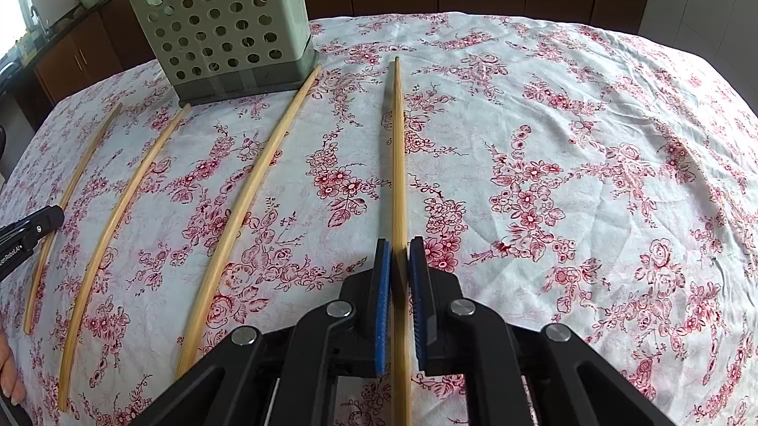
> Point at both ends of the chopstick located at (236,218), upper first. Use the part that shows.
(319,65) and (180,380)
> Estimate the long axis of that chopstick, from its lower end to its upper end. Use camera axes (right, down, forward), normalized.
[0.18, -0.84, 0.51]
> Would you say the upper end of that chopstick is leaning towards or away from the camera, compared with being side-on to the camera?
Away from the camera.
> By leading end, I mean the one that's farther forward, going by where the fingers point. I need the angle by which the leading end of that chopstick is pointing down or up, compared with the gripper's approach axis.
36° up.
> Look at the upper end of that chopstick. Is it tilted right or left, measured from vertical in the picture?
Right.
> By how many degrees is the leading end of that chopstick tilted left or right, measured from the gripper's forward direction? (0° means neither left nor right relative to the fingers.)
10° right.
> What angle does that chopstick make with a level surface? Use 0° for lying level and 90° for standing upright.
1°.
